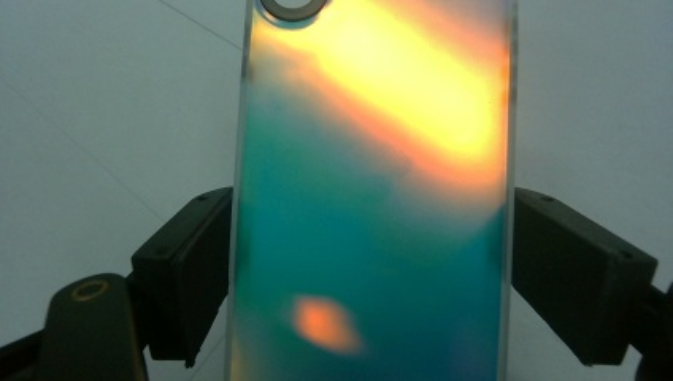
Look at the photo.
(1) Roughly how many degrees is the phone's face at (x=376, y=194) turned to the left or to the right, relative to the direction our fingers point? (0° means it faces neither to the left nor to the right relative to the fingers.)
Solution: 2 degrees to the left.
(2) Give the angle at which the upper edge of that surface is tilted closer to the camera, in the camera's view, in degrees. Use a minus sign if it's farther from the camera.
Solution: -3
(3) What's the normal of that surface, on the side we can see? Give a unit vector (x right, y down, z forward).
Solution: (-0.03, -0.06, -1.00)
